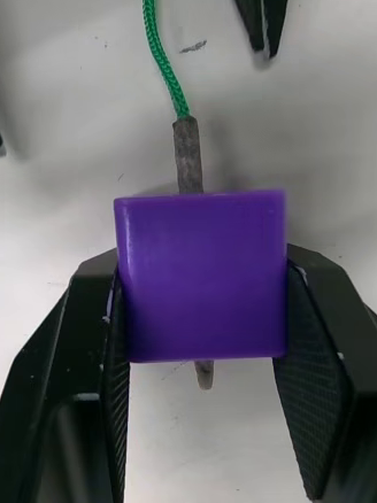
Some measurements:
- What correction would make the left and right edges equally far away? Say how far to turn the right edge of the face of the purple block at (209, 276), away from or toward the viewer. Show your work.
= Normal (right, down, forward): [0.06, 0.09, -0.99]
Result: turn it toward the viewer by 6°
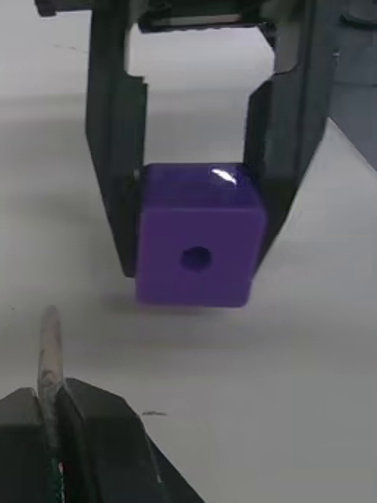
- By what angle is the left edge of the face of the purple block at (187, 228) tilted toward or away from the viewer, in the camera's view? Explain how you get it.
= Normal (right, down, forward): [0.10, 0.47, -0.88]
Result: toward by 6°
